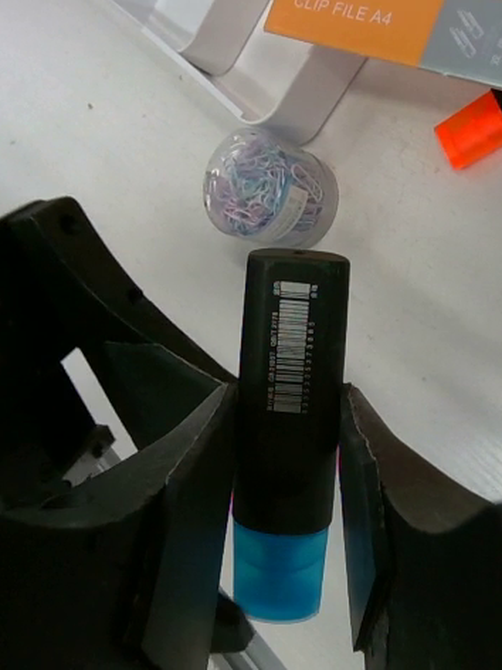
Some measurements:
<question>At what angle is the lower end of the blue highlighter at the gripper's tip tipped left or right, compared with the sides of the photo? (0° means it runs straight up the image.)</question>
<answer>left by 2 deg</answer>
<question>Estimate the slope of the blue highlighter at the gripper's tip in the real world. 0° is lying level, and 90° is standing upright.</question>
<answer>13 deg</answer>
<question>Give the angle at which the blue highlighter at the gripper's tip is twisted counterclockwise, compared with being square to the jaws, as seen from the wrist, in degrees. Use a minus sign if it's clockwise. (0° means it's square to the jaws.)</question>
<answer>-3</answer>
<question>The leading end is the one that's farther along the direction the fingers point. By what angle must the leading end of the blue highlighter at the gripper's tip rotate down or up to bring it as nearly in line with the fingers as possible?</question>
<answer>turn it down by 55 deg</answer>
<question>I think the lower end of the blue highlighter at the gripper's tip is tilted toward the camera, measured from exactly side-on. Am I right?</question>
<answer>no</answer>
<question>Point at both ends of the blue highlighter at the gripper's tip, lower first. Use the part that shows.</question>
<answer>(279,622) and (295,250)</answer>
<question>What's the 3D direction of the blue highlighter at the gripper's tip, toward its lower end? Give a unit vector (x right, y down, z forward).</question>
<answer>(-0.02, 0.96, 0.28)</answer>
